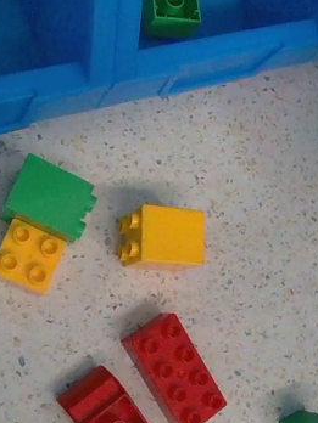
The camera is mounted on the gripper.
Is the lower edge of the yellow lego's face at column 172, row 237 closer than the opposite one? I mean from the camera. Yep
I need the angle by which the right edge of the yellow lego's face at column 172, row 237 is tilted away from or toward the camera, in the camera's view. 24° away from the camera
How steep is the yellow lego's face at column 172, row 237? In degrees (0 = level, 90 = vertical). 1°
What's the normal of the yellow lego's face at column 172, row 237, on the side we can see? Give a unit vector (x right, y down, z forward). [0.38, -0.20, -0.90]
